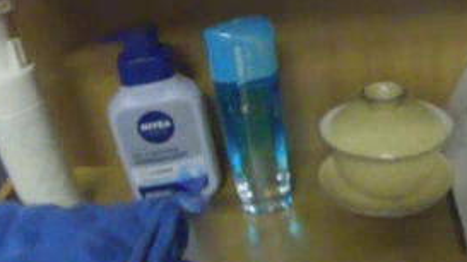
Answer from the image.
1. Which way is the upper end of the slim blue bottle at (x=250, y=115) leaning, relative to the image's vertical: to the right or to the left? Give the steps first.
Ends: upper (x=237, y=17); lower (x=268, y=213)
Result: Left.
